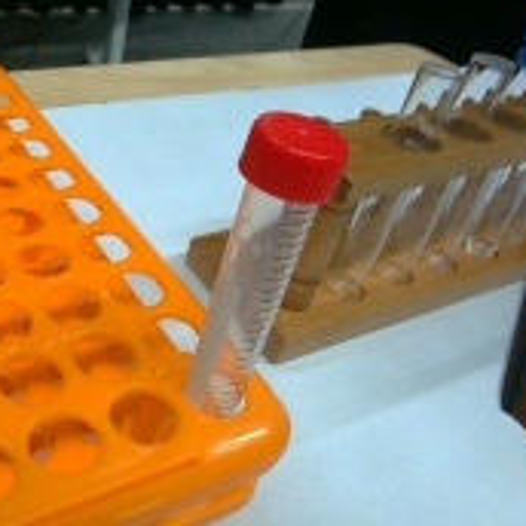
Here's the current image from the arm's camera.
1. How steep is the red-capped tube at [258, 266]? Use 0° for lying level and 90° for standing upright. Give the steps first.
Ends: lower [208, 413]; upper [308, 115]
Axis, upper to lower (right, down, forward): (-0.26, 0.79, 0.56)
Up: (0.26, -0.77, -0.59)
Result: 88 degrees
